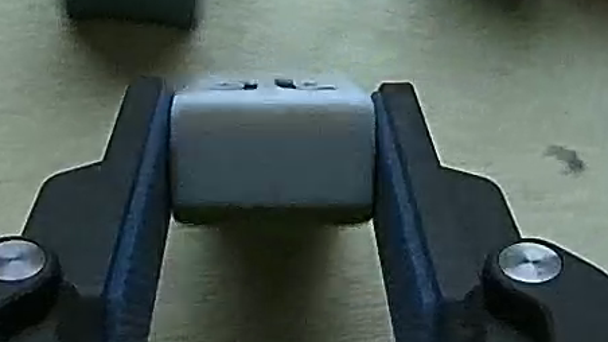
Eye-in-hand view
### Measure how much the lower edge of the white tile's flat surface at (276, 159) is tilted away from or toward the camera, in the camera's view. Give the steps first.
Normal (right, down, forward): [0.03, -0.02, -1.00]
Result: toward by 2 degrees

